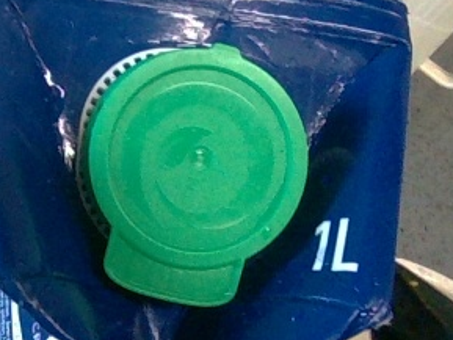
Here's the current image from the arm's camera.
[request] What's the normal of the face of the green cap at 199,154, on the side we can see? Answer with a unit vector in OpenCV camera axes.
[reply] (0.21, 0.11, -0.97)
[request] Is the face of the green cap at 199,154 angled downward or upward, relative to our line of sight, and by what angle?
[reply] 5° downward
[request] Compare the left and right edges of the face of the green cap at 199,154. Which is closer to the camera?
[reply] the left edge
